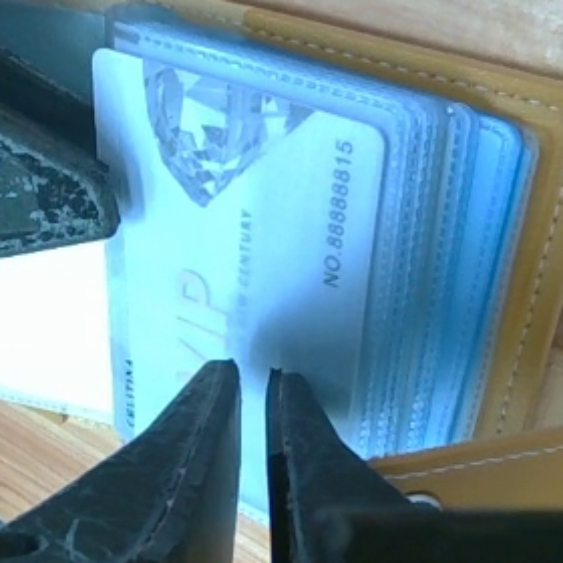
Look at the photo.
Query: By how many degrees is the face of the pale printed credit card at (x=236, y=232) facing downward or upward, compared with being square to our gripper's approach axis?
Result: 23 deg up.
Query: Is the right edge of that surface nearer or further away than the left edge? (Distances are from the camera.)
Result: Nearer.
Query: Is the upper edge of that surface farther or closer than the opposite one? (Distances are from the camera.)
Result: Closer.
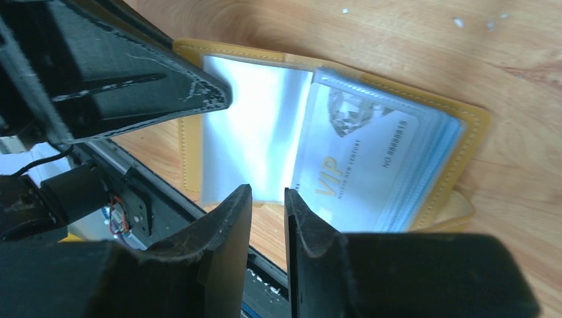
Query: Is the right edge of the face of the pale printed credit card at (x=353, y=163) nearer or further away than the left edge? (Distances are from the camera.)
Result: Nearer.
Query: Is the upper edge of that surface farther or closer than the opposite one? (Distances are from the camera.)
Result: Closer.
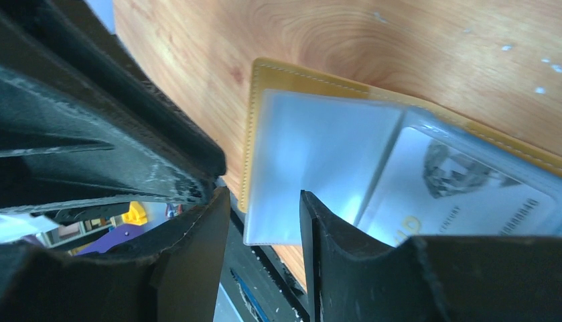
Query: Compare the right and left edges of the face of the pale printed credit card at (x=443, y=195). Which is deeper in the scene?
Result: Left.
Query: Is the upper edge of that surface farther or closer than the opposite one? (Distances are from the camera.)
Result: Closer.
